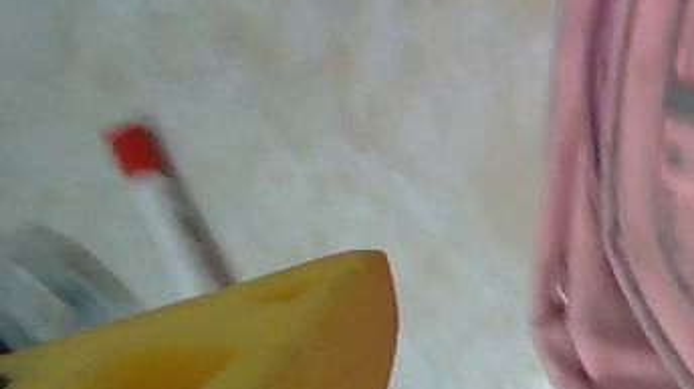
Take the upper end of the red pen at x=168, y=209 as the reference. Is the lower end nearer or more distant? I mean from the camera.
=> Nearer.
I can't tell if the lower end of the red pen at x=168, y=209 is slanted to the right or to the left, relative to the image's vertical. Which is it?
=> Right.
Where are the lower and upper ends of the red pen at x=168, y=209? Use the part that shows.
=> x=211, y=295 and x=124, y=123
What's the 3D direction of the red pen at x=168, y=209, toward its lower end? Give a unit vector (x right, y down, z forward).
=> x=0.47, y=0.70, z=-0.53
